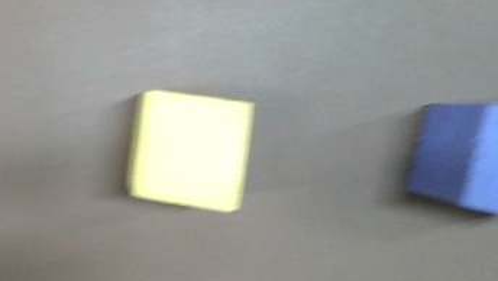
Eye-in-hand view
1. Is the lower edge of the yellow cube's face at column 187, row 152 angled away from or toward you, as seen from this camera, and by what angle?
Away by 6°.
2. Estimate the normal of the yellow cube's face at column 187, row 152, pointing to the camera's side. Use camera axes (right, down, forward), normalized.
[0.22, 0.07, -0.97]
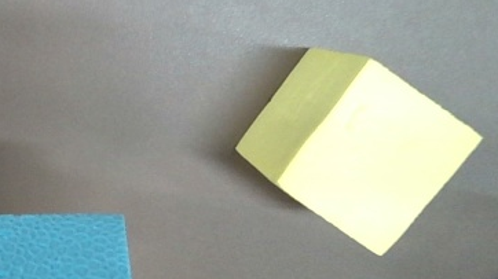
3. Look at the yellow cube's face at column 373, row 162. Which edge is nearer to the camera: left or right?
Left.
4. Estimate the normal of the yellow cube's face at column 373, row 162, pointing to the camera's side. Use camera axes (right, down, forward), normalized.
[0.26, 0.24, -0.94]
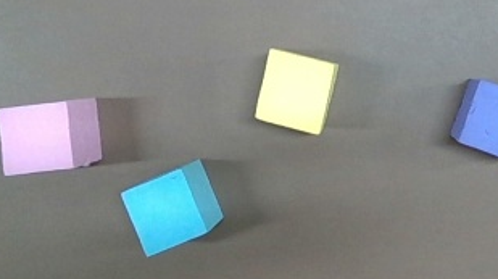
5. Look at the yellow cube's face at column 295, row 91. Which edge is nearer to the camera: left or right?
Right.
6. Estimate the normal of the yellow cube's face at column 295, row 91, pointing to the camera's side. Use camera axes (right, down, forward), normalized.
[-0.21, 0.13, -0.97]
